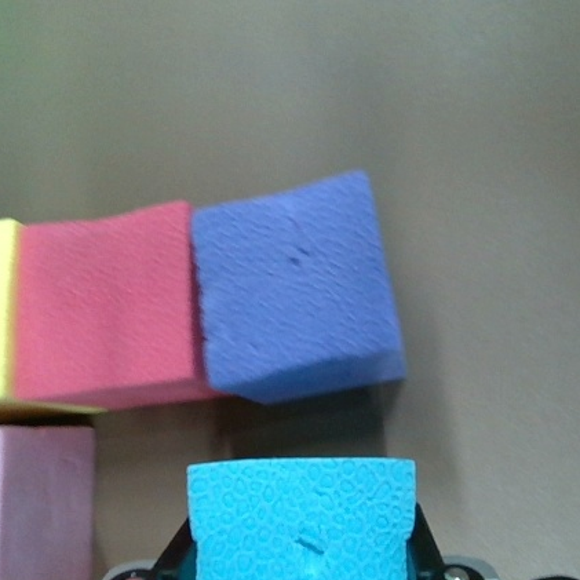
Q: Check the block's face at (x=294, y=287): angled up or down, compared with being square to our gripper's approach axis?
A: Up.
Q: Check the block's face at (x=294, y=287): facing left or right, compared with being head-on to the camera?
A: Left.
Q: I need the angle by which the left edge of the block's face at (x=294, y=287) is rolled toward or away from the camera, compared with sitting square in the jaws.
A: 7 degrees away from the camera.
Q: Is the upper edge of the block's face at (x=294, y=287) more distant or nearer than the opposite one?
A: More distant.
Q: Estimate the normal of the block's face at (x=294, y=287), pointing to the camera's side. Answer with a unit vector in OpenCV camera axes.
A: x=-0.22, y=-0.27, z=-0.94
